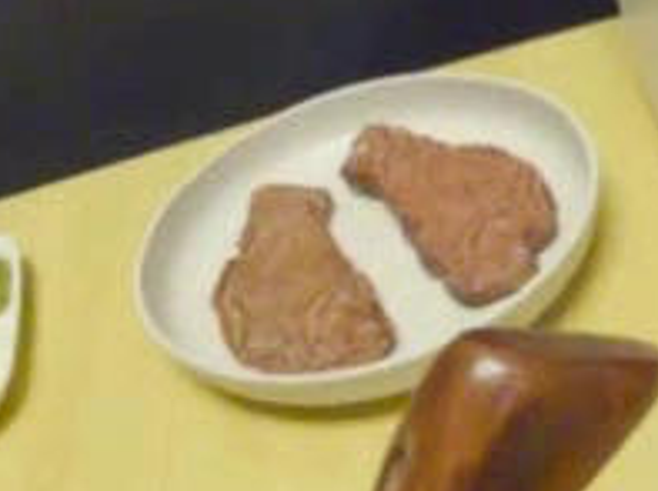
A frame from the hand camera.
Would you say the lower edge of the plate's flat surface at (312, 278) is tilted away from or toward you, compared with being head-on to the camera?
Toward
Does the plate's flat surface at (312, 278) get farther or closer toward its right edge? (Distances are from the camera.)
Closer
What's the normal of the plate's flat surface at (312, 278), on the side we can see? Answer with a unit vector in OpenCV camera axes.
x=-0.37, y=-0.70, z=-0.61
